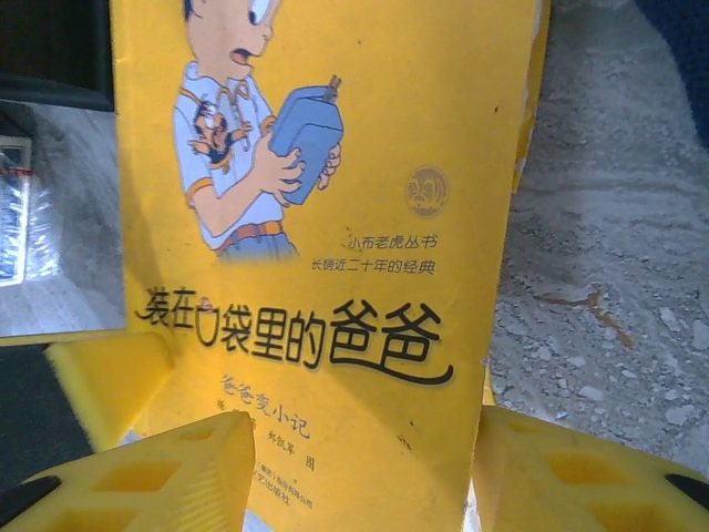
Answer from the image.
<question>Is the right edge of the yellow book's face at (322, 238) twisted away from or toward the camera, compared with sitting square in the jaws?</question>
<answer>Toward.</answer>
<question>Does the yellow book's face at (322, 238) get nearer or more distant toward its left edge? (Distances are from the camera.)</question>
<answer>More distant.</answer>
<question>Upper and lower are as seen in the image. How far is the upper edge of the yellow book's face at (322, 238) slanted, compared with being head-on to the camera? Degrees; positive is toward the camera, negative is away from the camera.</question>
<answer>4</answer>
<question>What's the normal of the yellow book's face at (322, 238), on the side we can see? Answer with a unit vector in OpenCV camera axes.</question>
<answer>(-0.57, 0.10, -0.81)</answer>
